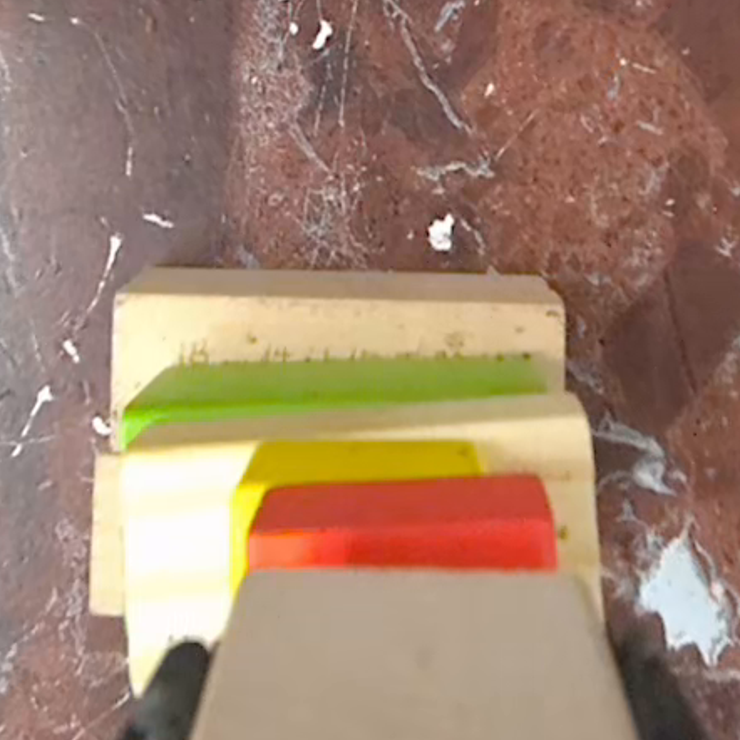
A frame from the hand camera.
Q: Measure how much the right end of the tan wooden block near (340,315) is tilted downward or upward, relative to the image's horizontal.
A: 1 deg up
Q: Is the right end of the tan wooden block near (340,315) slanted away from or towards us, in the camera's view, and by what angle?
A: 2 deg towards
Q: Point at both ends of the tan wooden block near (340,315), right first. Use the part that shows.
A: (564,313) and (111,318)
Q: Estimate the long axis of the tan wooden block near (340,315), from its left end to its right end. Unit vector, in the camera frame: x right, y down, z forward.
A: (1.00, -0.01, -0.01)
